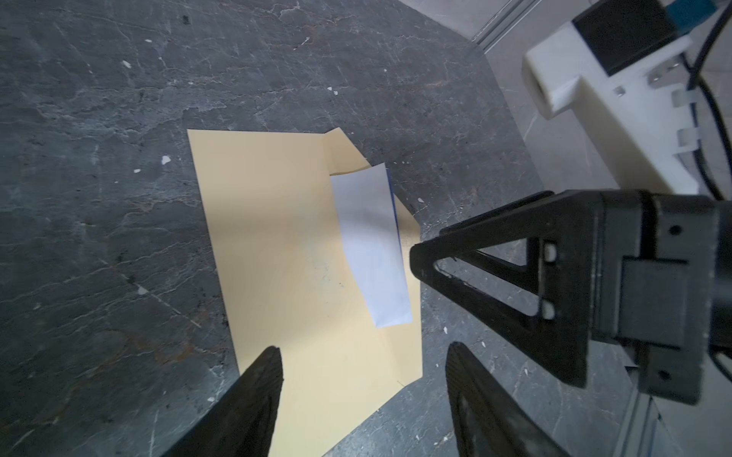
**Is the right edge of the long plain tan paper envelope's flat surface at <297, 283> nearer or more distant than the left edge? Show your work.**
Normal (right, down, forward): x=0.54, y=-0.31, z=-0.78
Result: more distant

